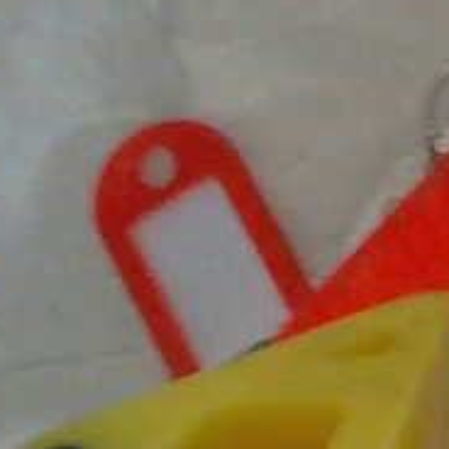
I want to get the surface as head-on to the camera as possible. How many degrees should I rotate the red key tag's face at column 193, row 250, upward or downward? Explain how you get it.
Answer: Normal (right, down, forward): x=-0.41, y=0.05, z=-0.91
Result: Turn it upward by 4 deg
